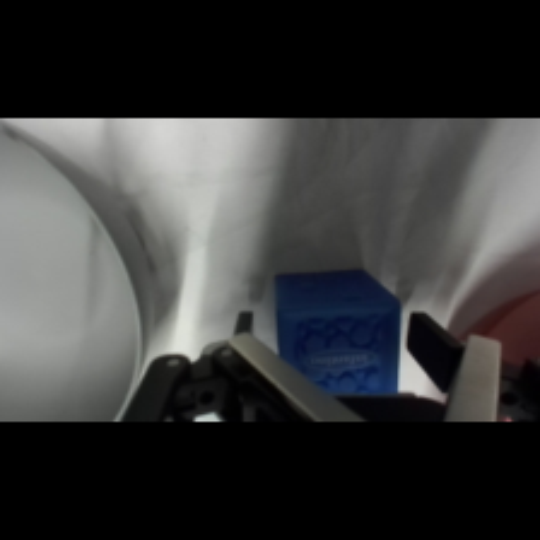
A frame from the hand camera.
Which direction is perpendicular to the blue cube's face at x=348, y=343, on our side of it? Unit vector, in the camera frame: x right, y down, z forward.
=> x=-0.01, y=0.27, z=-0.96
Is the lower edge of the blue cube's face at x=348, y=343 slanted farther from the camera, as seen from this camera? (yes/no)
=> Yes.
